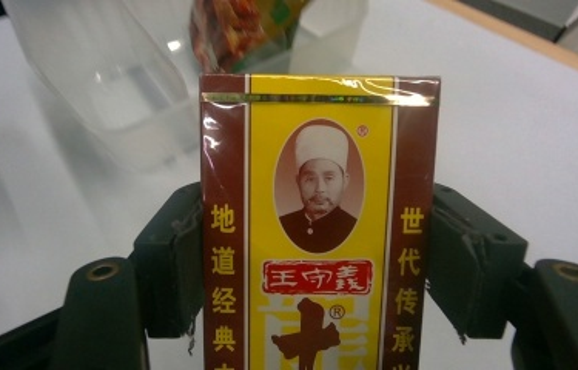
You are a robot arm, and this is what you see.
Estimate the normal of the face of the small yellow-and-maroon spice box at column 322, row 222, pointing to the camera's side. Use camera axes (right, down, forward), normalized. x=0.03, y=0.10, z=-0.99
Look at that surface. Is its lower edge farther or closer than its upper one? Farther
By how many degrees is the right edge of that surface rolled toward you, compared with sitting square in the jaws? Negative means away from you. 0
